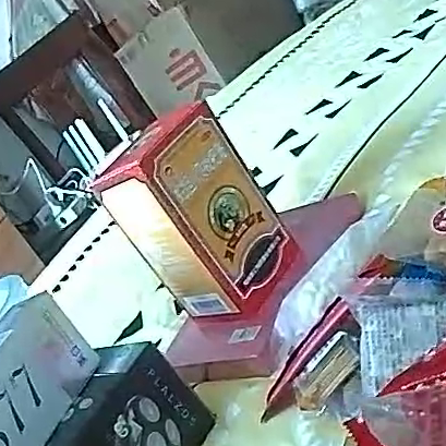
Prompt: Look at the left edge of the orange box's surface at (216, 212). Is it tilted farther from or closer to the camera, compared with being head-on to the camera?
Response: Closer to the camera.

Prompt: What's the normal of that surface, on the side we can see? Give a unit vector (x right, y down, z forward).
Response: (0.58, -0.12, -0.81)

